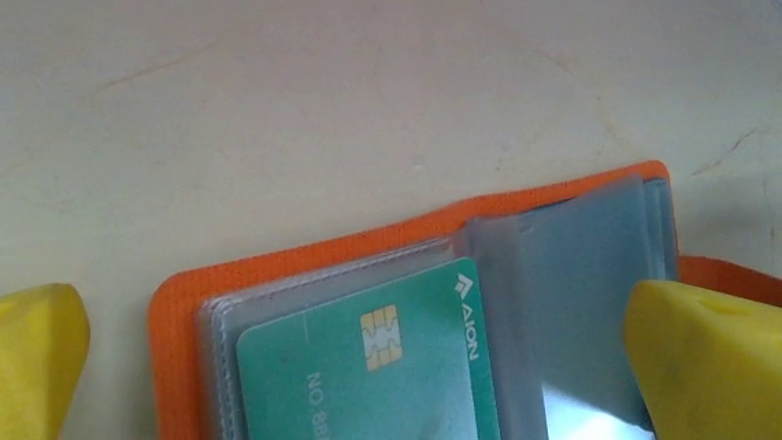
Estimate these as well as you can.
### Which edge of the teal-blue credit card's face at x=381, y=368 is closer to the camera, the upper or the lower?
the upper edge

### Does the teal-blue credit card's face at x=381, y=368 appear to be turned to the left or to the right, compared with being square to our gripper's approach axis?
to the right

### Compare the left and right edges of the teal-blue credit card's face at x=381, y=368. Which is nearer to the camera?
the left edge

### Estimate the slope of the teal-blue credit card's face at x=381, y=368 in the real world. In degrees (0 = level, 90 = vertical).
3 degrees

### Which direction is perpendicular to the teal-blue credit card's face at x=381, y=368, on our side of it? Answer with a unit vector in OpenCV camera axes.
x=0.52, y=0.11, z=-0.85

